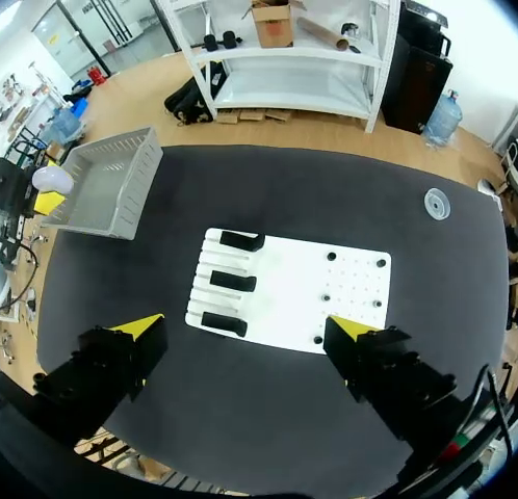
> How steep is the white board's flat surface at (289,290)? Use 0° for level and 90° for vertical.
0°
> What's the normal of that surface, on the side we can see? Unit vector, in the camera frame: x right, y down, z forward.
(-0.14, -0.27, -0.95)
